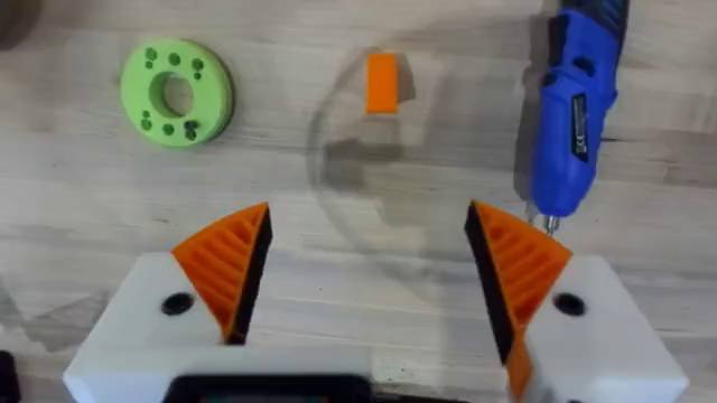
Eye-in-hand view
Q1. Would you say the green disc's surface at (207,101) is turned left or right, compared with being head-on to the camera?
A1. Left.

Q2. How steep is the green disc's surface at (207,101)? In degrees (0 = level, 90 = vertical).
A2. 1 deg.

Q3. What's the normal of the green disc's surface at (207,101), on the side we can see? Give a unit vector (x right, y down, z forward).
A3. x=-0.08, y=0.27, z=-0.96

